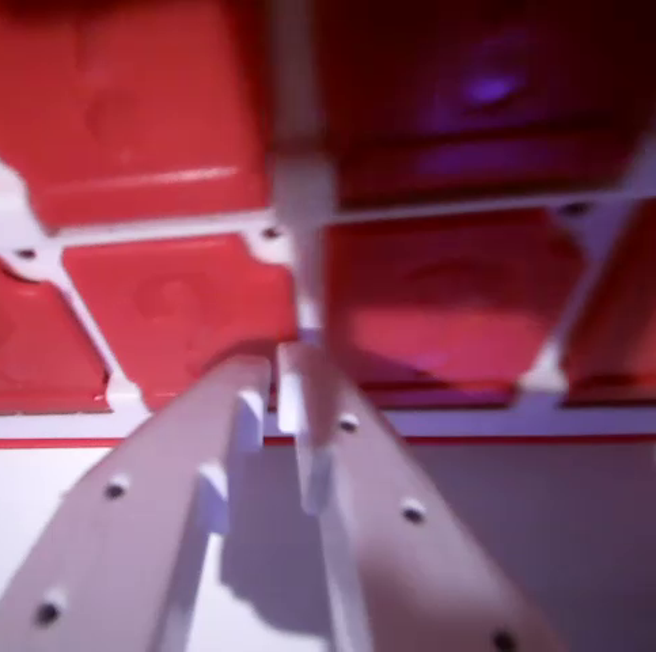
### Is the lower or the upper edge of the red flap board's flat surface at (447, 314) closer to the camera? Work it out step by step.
Normal (right, down, forward): [0.07, 0.77, -0.64]
Result: Upper.

